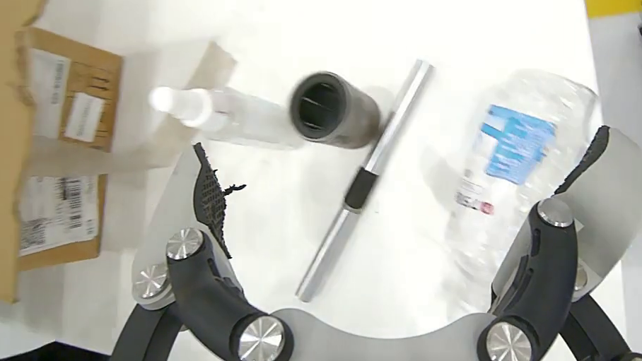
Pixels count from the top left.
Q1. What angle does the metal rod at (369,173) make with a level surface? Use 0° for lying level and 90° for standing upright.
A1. 0°

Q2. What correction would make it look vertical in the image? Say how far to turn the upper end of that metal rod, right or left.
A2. Turn it 28° left

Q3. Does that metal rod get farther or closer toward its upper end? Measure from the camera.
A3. Closer

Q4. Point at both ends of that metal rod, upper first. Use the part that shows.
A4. (426,61) and (302,300)

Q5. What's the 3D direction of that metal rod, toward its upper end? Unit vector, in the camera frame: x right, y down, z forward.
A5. (0.43, -0.87, -0.24)

